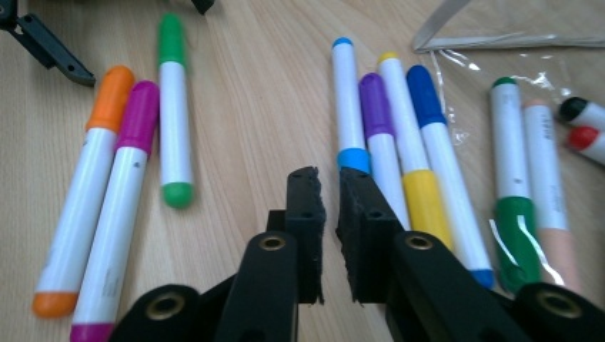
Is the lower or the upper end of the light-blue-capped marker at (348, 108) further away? upper
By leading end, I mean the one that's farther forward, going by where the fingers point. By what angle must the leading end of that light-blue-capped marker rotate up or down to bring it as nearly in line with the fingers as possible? turn it down by 45 deg
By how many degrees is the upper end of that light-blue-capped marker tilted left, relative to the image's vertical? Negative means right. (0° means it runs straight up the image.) 5
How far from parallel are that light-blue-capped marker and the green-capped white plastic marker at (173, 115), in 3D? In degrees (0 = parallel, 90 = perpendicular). 12 deg
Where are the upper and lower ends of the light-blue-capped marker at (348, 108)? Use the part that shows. (342, 37) and (354, 174)
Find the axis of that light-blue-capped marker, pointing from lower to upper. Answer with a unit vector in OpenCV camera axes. x=0.00, y=-0.89, z=0.46
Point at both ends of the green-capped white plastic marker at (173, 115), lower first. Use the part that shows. (177, 207) and (170, 14)
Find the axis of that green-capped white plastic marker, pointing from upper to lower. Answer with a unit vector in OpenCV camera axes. x=0.21, y=0.88, z=-0.43
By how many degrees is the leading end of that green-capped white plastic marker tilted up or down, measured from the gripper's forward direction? up by 46 deg
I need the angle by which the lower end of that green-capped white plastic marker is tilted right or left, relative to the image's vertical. right by 2 deg
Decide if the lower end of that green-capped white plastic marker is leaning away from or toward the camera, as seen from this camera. toward
